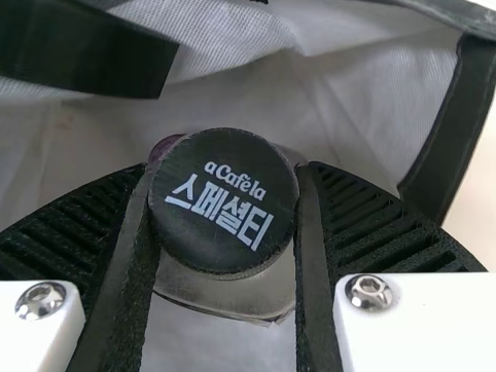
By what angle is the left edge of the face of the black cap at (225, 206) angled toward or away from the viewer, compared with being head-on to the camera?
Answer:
away by 5°
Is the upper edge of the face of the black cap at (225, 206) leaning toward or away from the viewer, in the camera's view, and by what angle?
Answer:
away by 7°
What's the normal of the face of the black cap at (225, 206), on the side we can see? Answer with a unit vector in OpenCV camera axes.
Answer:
[-0.04, -0.16, -0.99]
